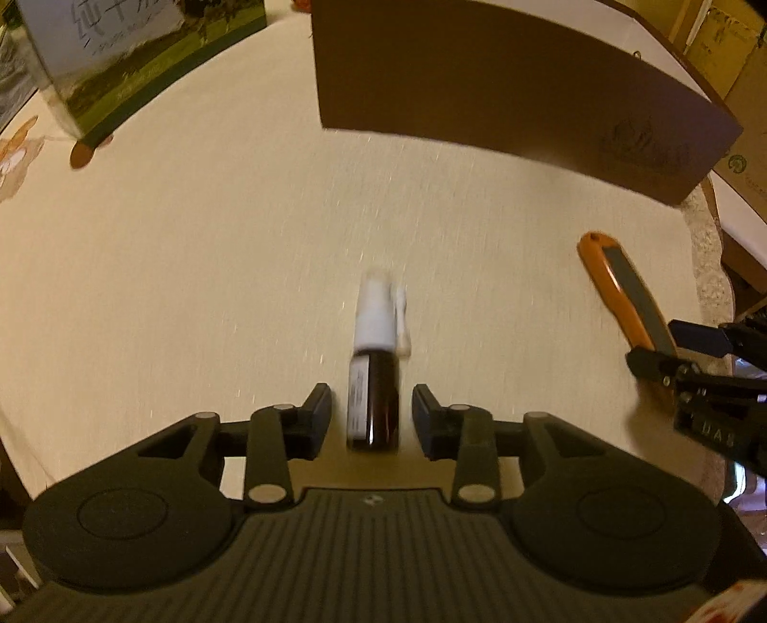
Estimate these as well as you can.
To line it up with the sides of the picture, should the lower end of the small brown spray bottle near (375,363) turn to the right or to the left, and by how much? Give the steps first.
Ends: lower (368,451); upper (382,275)
Result: turn it to the right by 5 deg
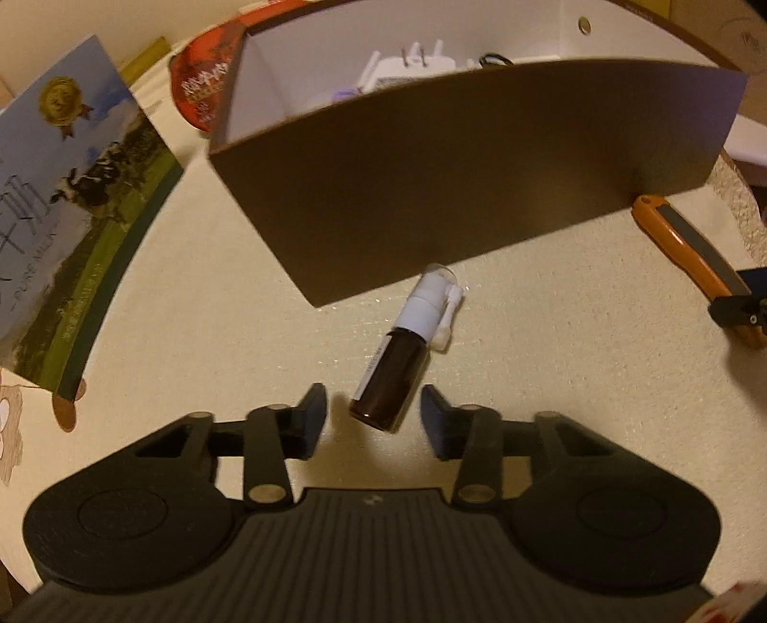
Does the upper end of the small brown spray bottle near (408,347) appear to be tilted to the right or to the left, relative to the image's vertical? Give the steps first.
Ends: upper (450,270); lower (364,422)
Result: to the right
